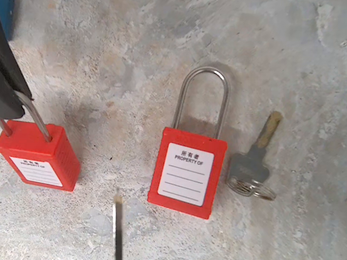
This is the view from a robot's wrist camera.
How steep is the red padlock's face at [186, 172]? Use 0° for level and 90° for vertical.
0°
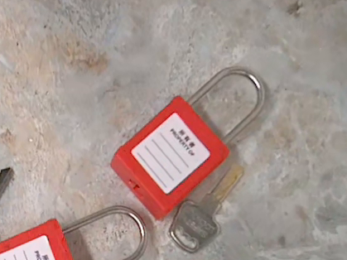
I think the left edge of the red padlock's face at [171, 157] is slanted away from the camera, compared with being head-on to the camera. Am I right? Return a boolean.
false
